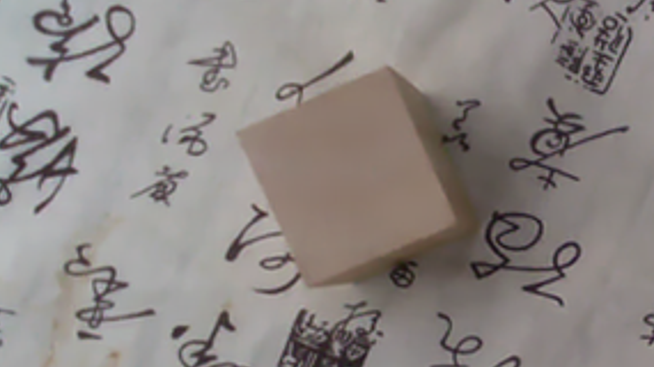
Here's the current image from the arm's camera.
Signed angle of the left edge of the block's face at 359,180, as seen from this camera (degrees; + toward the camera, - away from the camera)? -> -15
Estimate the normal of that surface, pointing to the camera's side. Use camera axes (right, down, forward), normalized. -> x=-0.28, y=-0.03, z=-0.96
